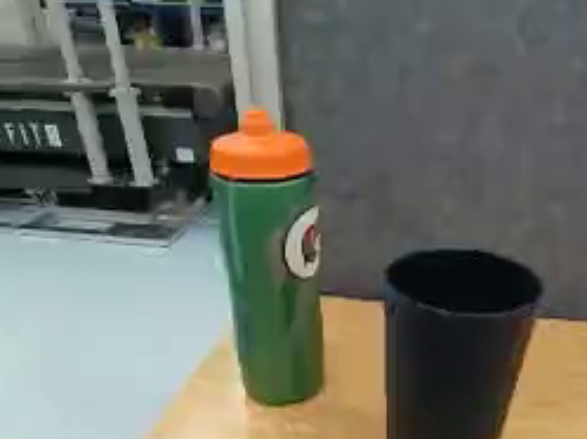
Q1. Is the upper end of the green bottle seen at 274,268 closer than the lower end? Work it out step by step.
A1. Ends: upper 258,109; lower 287,404
Axis, lower to upper (right, down, forward): [-0.04, -0.95, -0.30]
Result: yep

